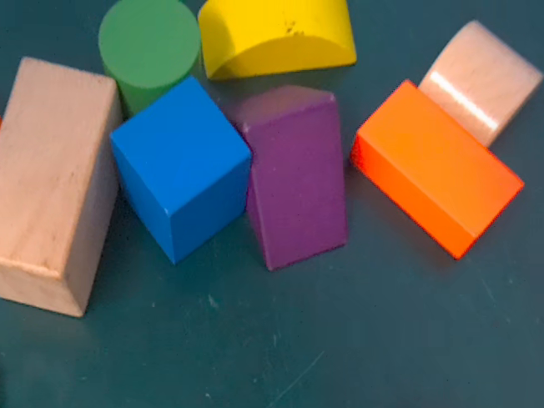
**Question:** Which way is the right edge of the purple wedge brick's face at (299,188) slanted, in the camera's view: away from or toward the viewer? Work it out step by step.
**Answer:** Normal (right, down, forward): (0.31, 0.23, -0.92)
Result: Away

